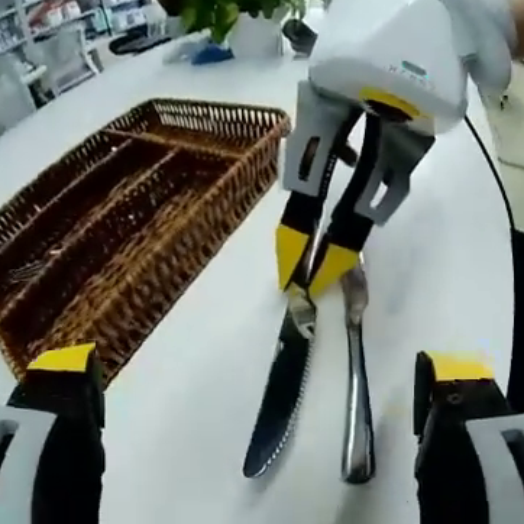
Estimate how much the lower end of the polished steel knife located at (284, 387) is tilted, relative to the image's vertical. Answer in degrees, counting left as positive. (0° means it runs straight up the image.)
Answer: 14
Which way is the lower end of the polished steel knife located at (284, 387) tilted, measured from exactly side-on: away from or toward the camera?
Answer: Toward
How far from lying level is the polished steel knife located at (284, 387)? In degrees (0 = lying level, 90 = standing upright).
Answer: 1 degree
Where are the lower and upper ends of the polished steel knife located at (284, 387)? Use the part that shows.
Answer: (257, 479) and (306, 291)
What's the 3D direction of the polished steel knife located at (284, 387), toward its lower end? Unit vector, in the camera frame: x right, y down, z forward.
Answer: [-0.25, 0.78, -0.57]
